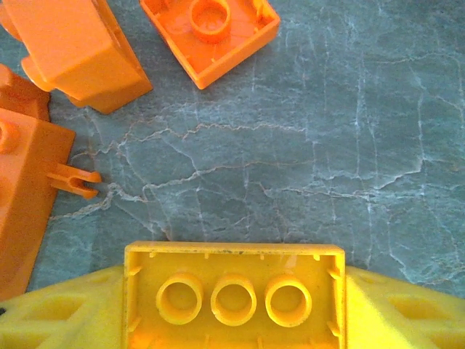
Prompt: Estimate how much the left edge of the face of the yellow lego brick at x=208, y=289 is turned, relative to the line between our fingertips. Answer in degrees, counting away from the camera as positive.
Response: 0

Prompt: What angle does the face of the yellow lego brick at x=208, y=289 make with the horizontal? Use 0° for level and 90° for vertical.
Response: 2°

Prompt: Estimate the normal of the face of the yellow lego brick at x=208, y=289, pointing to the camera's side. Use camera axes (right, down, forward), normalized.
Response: (-0.01, -0.02, -1.00)

